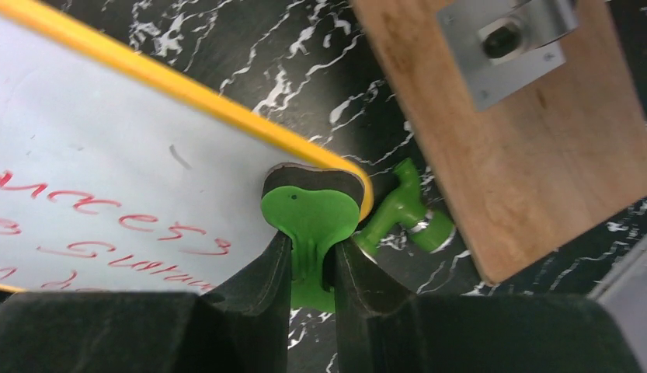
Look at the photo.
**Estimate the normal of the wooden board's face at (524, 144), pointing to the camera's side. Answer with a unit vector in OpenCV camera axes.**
[0.14, 0.12, -0.98]

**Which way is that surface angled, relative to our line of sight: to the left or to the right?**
To the right

